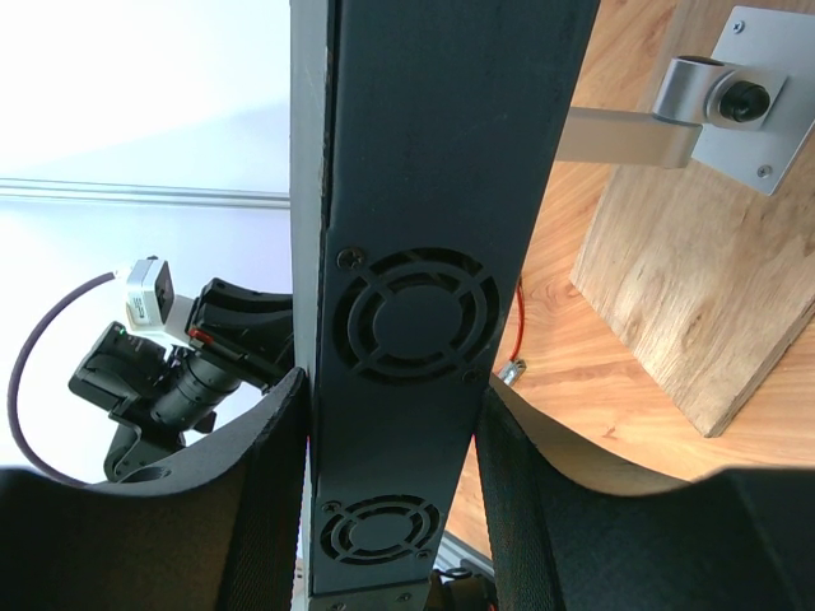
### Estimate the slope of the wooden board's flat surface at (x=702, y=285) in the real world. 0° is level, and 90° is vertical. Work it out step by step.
Normal (right, down, forward): [-0.96, 0.02, -0.27]
Up: [-0.97, 0.03, -0.22]
Result: 3 degrees

